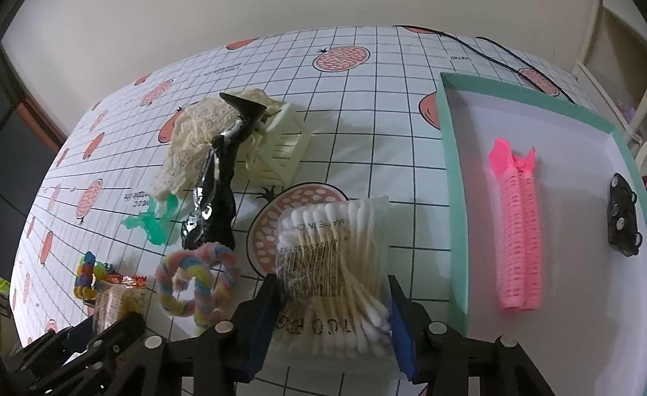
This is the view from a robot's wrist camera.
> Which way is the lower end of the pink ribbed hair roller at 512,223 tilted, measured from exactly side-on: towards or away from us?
towards
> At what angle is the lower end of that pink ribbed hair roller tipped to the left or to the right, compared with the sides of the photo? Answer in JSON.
{"direction": "right", "degrees": 4}
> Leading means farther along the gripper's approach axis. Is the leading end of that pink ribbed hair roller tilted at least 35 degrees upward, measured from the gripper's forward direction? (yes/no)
yes
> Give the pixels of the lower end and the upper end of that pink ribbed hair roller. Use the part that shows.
511,309 and 499,138
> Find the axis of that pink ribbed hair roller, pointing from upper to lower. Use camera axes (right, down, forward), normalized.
x=-0.27, y=0.84, z=-0.47
